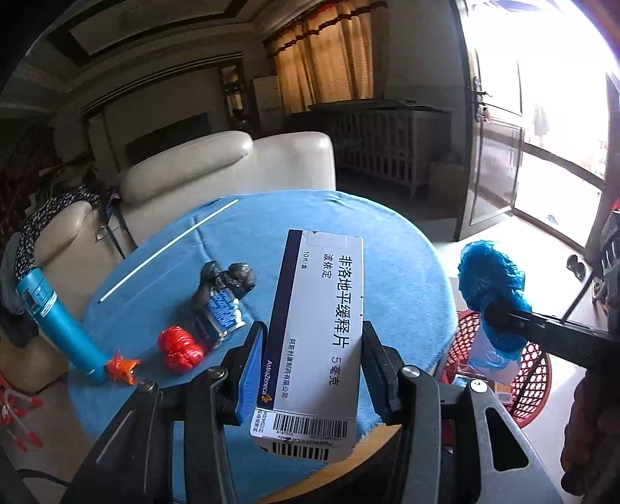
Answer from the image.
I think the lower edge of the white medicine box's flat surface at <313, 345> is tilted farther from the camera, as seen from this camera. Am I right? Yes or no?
No

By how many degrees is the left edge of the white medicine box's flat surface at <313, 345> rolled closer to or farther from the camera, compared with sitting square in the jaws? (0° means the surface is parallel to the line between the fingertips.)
1° farther from the camera

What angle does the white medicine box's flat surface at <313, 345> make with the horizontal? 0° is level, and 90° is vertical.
18°

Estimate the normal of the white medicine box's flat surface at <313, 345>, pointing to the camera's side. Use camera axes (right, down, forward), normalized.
x=0.00, y=-0.63, z=-0.78

